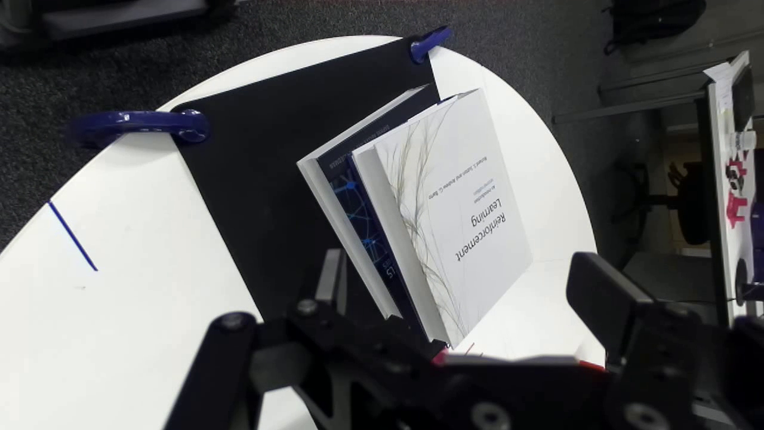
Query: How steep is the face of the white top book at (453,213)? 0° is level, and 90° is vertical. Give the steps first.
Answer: Normal (right, down, forward): (0.64, -0.01, -0.77)
Up: (0.65, 0.02, -0.76)
Result: 2 degrees
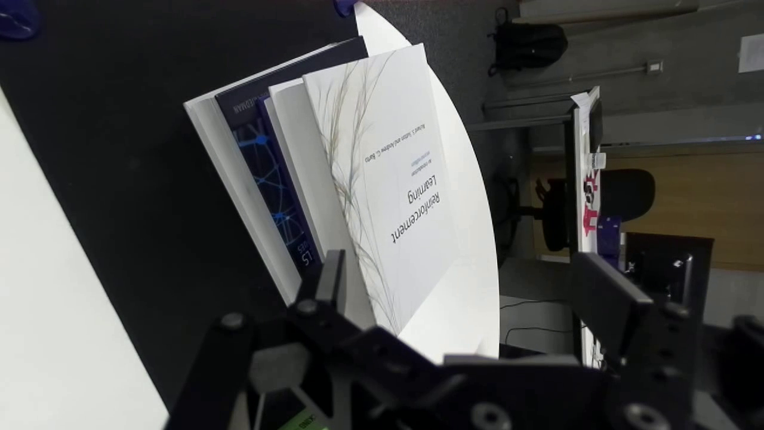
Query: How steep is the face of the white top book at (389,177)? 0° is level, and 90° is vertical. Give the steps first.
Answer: Normal (right, down, forward): (0.83, 0.01, -0.56)
Up: (0.83, 0.03, -0.55)
Result: 1 degree
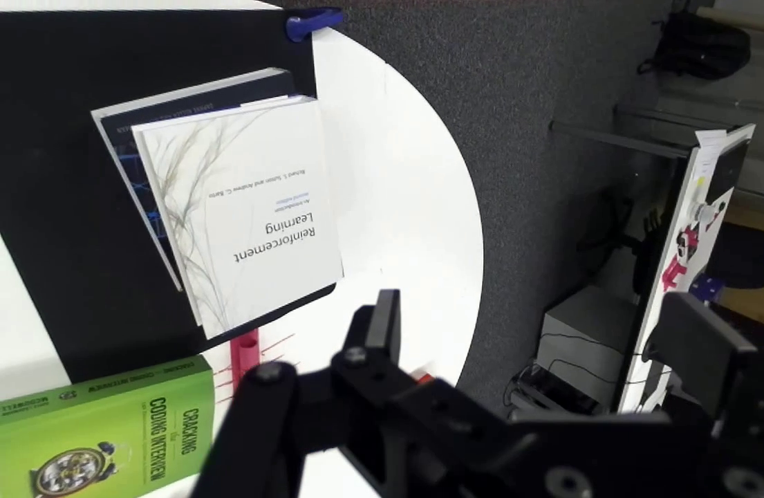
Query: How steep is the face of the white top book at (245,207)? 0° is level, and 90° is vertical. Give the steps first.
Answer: Normal (right, down, forward): (0.62, 0.33, -0.71)
Up: (0.62, 0.36, -0.70)
Result: 2 degrees
